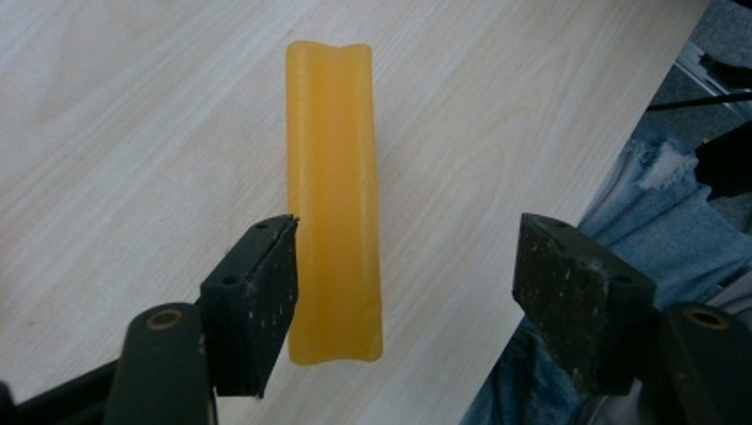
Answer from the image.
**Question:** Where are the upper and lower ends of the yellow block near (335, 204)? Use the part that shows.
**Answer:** (325, 43) and (345, 362)

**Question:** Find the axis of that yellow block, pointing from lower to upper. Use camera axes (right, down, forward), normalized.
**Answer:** [-0.06, -1.00, 0.01]

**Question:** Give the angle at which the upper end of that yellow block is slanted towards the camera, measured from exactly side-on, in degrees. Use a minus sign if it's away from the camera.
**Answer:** -2

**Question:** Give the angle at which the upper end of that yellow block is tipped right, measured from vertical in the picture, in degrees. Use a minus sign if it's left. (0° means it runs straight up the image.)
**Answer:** -4

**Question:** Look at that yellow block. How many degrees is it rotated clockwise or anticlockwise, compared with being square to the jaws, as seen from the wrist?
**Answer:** Anticlockwise by 4 degrees.

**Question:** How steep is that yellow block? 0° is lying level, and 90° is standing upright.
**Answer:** 8 degrees.

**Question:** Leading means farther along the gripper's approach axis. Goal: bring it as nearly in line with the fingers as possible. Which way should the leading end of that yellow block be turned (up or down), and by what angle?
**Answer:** Turn it down by 72 degrees.

